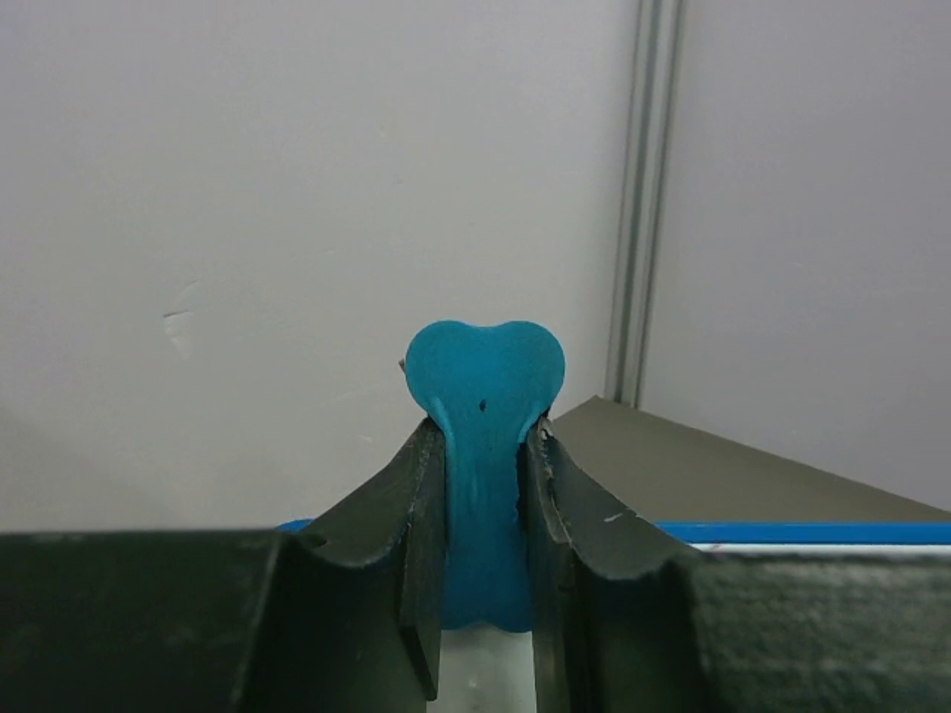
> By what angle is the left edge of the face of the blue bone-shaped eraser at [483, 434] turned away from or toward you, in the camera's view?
0°
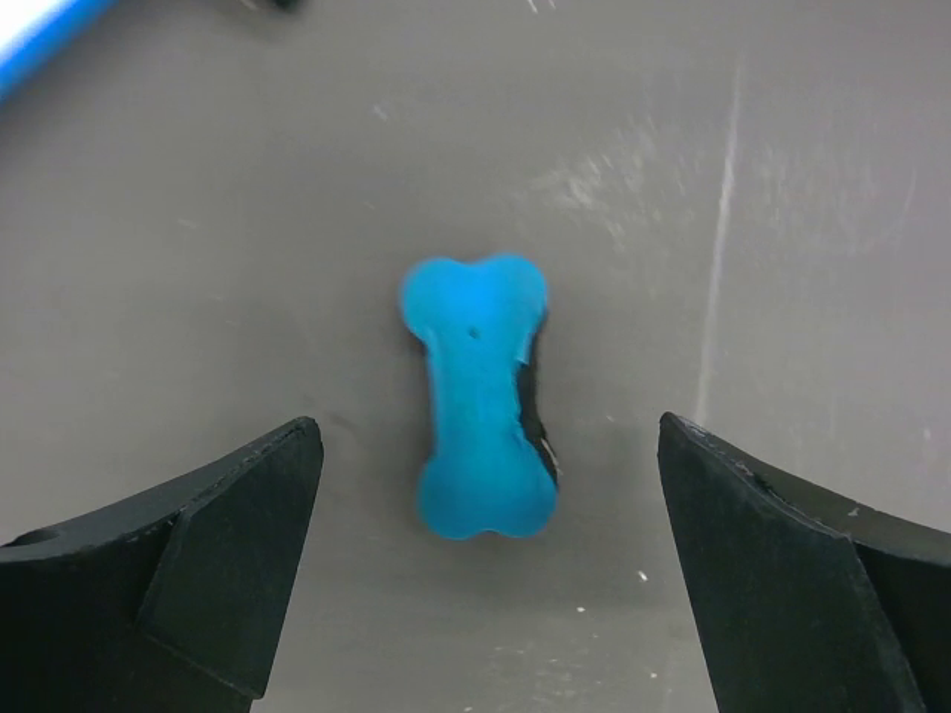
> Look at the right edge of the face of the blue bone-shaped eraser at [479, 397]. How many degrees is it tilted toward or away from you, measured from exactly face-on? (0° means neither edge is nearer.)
4° toward me
